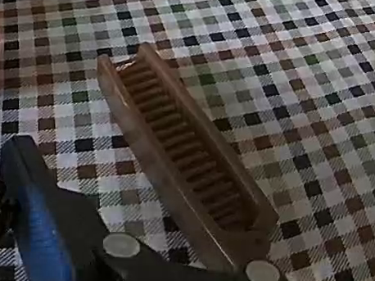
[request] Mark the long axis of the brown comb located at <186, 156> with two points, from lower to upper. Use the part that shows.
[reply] <252, 267> and <111, 48>
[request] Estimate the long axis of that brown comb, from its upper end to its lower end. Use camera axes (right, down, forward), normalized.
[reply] [0.51, 0.70, -0.50]
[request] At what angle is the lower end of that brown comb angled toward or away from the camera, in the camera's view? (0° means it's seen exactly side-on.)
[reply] toward the camera by 31°
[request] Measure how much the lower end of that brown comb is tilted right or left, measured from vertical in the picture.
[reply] right by 33°
